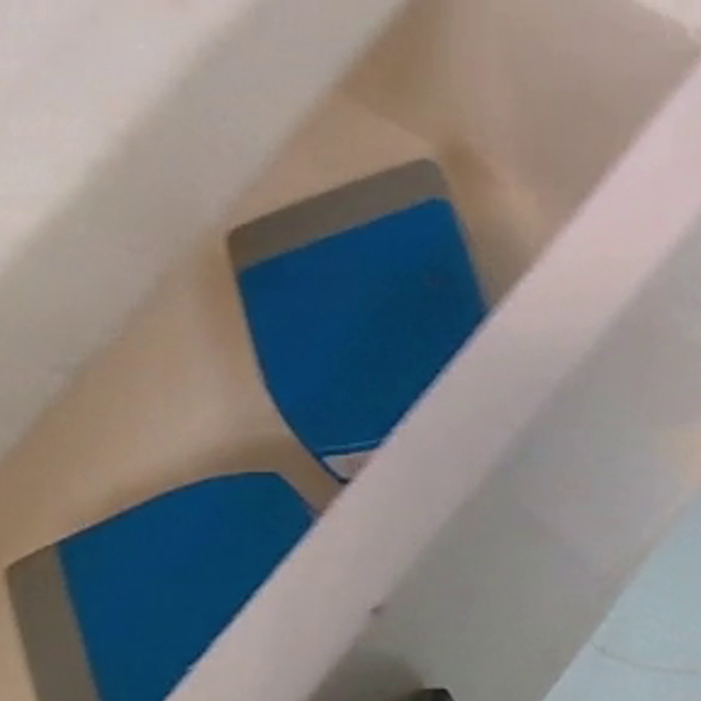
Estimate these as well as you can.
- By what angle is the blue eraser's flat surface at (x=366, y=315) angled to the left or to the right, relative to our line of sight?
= Left by 21 deg.
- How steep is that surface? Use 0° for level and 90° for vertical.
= 9 deg.
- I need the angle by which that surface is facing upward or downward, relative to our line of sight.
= Up by 25 deg.
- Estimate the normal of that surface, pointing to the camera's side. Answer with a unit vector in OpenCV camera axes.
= (-0.34, -0.38, -0.86)
